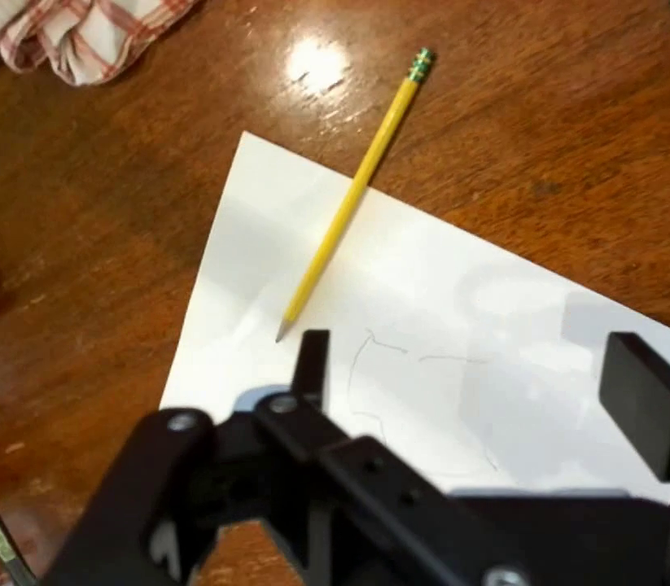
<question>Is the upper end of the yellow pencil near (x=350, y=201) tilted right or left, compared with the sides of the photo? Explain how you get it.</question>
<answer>Ends: upper (x=428, y=49); lower (x=278, y=341)
Result: Right.</answer>
